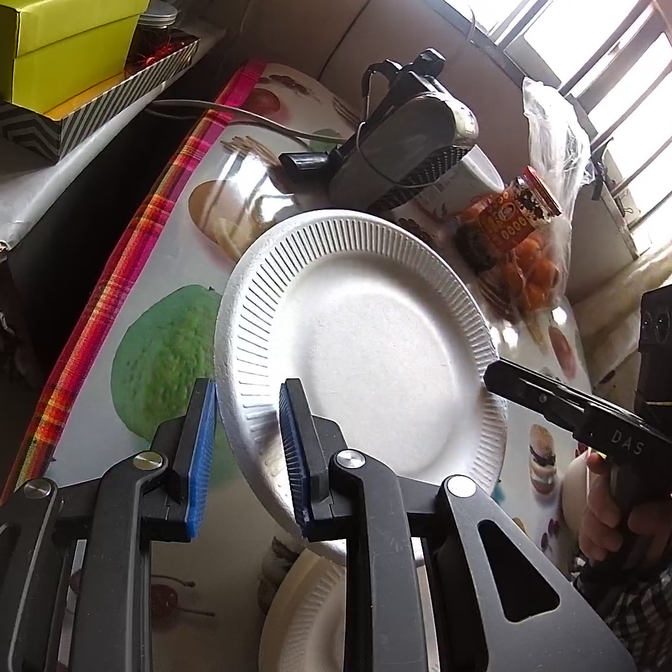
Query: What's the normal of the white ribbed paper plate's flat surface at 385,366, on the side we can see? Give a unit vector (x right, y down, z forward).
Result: x=0.54, y=-0.33, z=-0.77
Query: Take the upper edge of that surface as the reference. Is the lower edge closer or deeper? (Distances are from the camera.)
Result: closer
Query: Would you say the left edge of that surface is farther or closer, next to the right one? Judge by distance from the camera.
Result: closer
